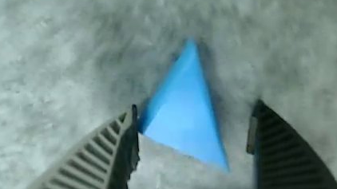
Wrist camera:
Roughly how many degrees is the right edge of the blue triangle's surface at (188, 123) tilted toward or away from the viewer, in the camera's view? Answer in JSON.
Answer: {"direction": "toward", "degrees": 3}
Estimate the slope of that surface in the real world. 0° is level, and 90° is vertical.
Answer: 12°.
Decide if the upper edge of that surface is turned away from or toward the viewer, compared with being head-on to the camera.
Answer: Toward.
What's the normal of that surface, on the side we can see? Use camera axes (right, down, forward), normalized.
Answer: (-0.10, 0.44, -0.90)
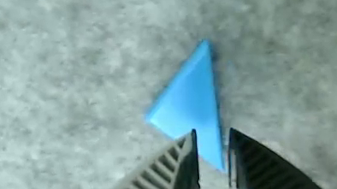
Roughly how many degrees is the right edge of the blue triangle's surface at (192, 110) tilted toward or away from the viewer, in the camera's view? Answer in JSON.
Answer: {"direction": "toward", "degrees": 5}
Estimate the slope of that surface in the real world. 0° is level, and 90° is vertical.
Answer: 2°.
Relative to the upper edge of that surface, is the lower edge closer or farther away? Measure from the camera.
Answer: Farther away.
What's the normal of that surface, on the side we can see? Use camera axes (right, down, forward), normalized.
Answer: (-0.13, 0.35, -0.93)
